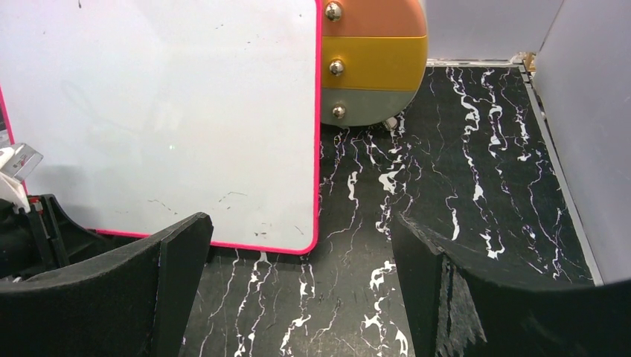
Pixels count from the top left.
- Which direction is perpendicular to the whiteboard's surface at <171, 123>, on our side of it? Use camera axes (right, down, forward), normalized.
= (-0.17, 0.26, -0.95)
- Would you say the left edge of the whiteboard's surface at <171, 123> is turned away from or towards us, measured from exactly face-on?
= Away from us.
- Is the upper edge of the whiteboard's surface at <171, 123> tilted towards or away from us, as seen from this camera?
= Towards us.
